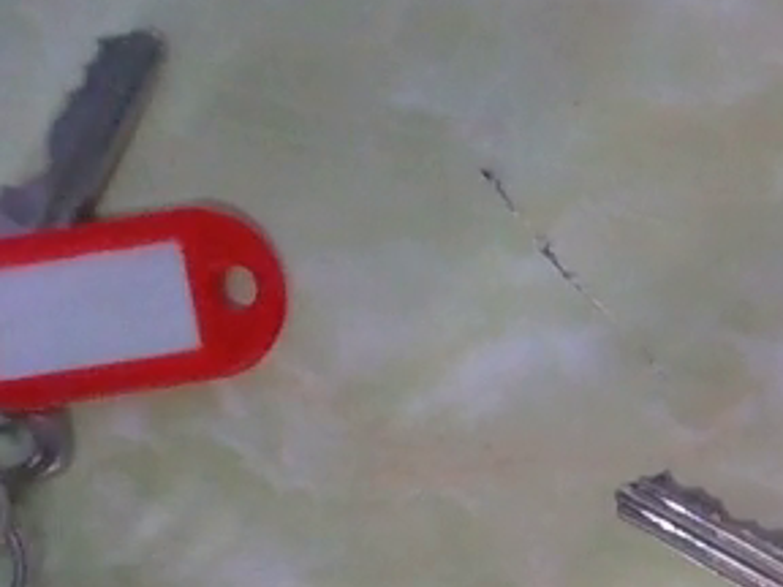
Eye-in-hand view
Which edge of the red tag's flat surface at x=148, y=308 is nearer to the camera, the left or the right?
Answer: The right edge
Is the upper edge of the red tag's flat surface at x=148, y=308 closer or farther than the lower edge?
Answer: Farther
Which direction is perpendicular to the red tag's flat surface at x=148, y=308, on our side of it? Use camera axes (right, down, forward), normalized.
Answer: [-0.49, -0.20, -0.85]
